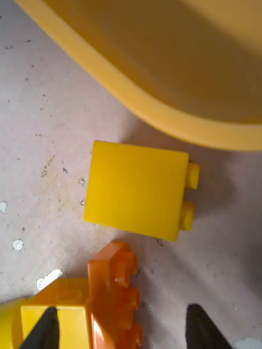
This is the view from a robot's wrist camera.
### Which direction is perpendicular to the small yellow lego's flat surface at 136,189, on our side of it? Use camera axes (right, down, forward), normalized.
[-0.25, 0.01, -0.97]

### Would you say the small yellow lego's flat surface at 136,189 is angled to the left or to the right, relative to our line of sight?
To the left

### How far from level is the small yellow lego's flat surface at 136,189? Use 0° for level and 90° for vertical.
1°

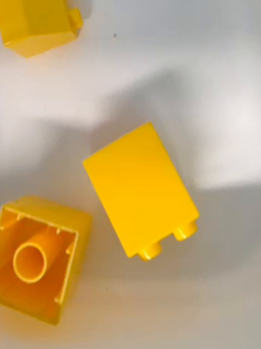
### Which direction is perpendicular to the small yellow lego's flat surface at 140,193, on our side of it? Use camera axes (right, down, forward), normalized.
[-0.04, 0.05, -1.00]

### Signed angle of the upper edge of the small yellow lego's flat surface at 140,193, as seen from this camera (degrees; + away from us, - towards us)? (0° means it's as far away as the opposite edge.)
-5

